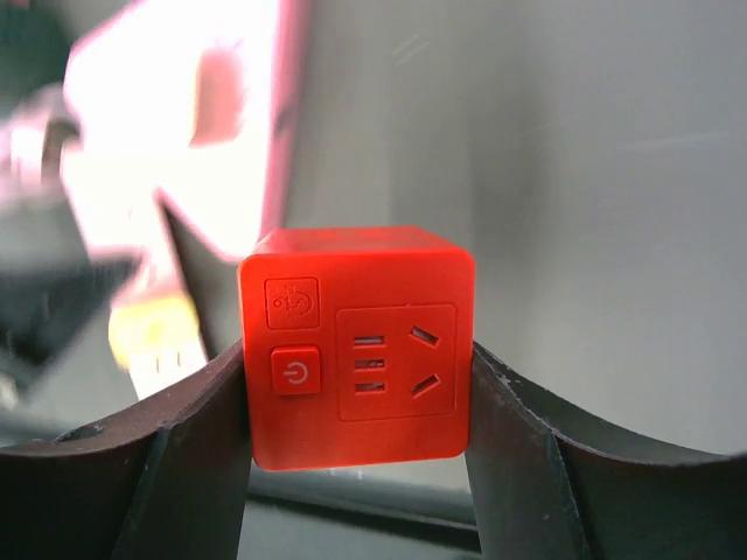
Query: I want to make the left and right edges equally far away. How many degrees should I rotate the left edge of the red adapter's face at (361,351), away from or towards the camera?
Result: turn it 4 deg away from the camera
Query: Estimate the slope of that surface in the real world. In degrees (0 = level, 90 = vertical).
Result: 29 deg
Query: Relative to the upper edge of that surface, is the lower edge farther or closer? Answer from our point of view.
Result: farther
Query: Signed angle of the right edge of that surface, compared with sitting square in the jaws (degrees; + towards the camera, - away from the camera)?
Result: -5
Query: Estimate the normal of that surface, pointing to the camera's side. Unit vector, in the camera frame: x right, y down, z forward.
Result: x=0.09, y=0.20, z=-0.98
